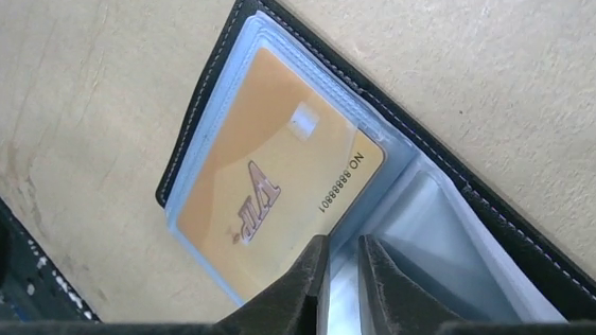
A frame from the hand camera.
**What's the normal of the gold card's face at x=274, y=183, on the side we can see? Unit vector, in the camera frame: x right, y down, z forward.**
[-0.60, 0.16, -0.79]

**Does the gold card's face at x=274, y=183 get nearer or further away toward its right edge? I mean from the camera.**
Nearer.

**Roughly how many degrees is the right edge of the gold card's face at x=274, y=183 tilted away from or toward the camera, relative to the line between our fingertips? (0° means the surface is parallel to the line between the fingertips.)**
Toward the camera by 31°.

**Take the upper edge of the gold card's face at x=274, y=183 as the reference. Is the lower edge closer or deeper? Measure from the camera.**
Deeper.

